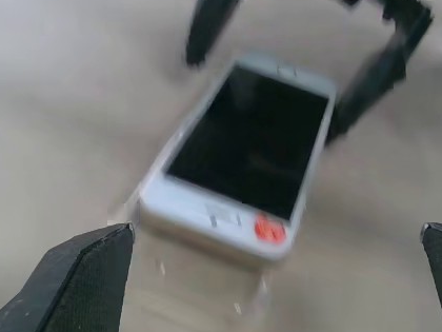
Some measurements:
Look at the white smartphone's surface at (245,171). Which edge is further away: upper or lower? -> Upper.
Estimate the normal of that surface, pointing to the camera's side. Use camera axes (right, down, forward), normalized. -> (0.15, -0.70, -0.70)
